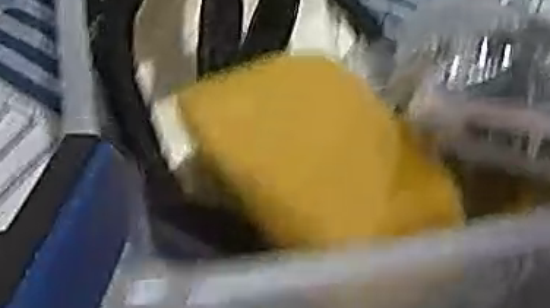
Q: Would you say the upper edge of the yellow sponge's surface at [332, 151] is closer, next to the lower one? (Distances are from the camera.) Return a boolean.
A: false
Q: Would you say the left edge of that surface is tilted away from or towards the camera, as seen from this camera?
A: away
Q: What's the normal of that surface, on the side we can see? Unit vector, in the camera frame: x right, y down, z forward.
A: x=-0.20, y=-0.61, z=-0.76
